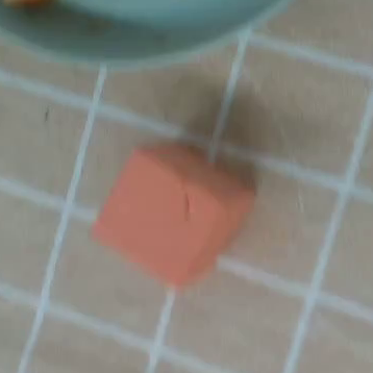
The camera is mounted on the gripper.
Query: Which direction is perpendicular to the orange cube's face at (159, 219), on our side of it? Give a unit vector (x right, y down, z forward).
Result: x=-0.35, y=0.12, z=-0.93
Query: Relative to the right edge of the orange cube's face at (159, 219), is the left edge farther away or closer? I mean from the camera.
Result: farther away
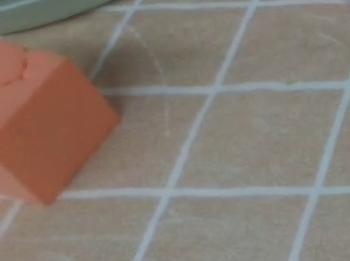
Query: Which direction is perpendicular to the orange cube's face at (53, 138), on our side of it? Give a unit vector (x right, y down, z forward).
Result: x=0.72, y=0.24, z=-0.65
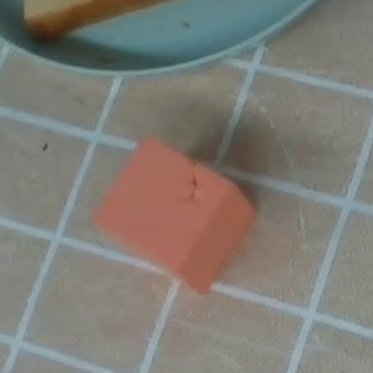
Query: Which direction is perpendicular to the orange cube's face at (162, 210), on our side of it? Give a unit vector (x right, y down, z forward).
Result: x=-0.27, y=-0.29, z=-0.92
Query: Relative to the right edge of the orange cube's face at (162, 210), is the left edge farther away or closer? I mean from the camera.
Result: farther away
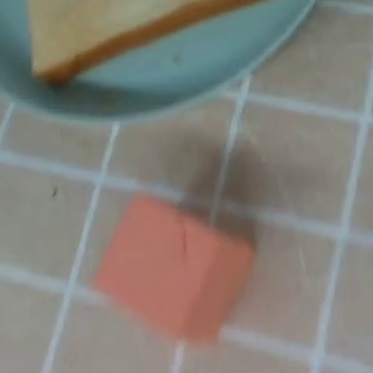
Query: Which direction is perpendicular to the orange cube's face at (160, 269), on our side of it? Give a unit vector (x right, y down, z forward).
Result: x=-0.39, y=-0.17, z=-0.91
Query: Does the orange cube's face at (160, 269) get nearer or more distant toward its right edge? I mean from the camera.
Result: nearer
